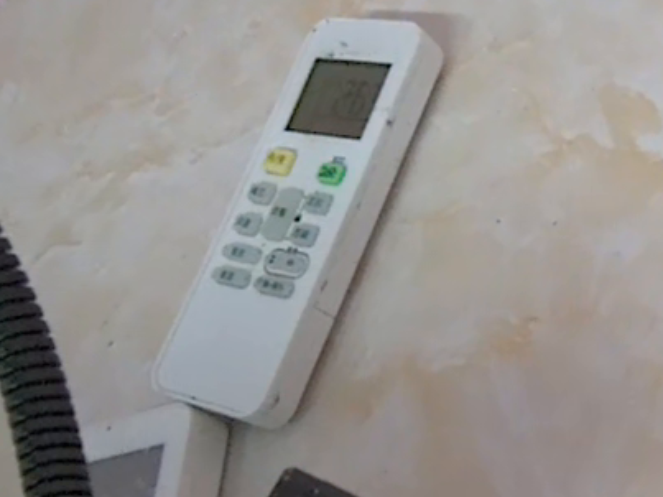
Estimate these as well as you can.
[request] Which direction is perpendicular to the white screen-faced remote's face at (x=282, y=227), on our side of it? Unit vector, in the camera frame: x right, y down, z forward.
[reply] x=-0.67, y=-0.42, z=-0.62
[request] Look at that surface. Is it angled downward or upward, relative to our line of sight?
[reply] Up.
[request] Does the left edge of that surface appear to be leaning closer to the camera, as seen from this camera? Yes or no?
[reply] No.
